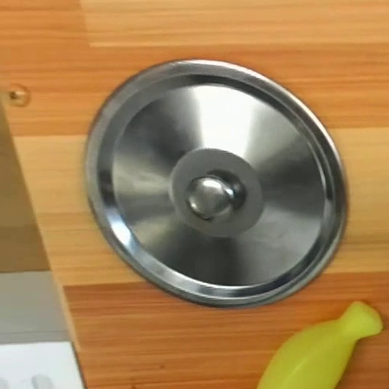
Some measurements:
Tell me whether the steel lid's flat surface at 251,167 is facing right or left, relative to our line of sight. left
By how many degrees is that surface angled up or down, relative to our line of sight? down by 9 degrees
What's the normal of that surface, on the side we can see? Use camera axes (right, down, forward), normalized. x=-0.35, y=0.20, z=-0.91
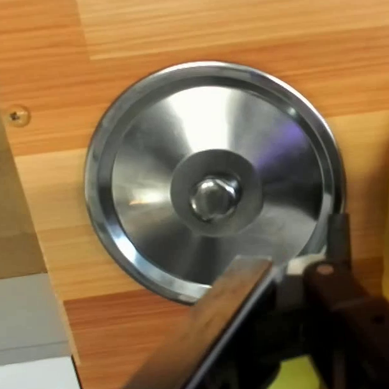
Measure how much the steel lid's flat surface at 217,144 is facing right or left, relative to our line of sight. left by 12 degrees
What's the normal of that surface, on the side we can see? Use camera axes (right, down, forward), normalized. x=-0.24, y=0.24, z=-0.94
